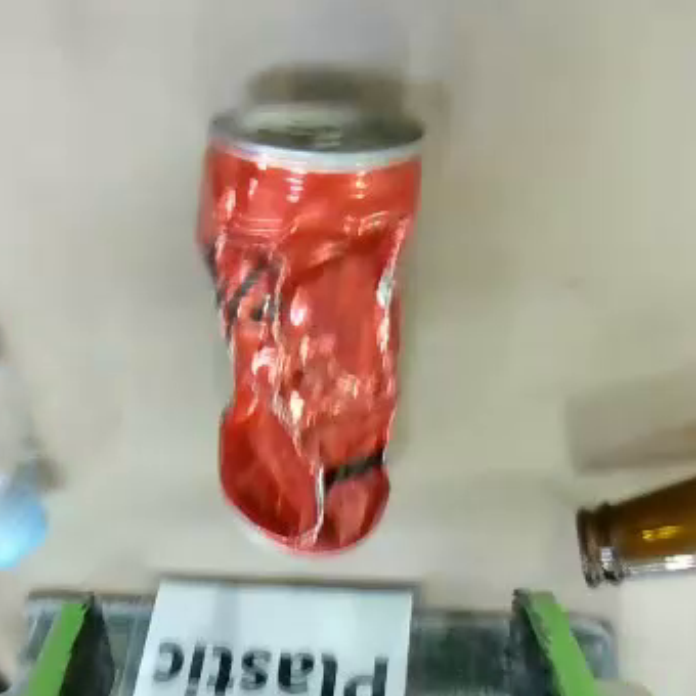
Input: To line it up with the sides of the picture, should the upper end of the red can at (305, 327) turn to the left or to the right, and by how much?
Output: Turn it 1 deg left.
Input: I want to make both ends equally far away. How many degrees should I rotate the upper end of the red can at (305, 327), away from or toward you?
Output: Turn it 35 deg away from me.
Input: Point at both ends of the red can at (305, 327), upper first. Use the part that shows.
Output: (310, 103) and (299, 551)
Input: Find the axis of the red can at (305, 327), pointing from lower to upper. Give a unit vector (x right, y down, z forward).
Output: (0.06, -0.83, -0.55)
